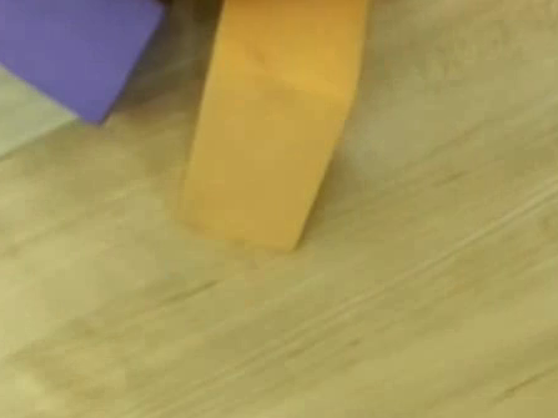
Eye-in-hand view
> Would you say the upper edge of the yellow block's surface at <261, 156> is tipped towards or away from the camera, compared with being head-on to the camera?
Towards the camera.
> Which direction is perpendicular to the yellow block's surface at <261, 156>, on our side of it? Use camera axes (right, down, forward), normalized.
[-0.10, 0.72, -0.68]
